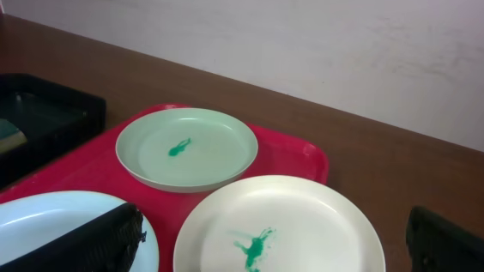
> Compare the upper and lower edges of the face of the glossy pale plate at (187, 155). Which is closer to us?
Lower.
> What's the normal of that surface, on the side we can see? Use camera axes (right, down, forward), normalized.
x=0.11, y=-0.81, z=-0.57
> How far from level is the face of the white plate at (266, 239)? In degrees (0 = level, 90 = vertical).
3 deg.
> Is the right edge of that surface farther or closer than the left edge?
Farther.
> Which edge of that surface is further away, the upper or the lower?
Upper.
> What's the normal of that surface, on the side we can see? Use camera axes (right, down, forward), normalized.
x=0.09, y=-0.82, z=-0.57
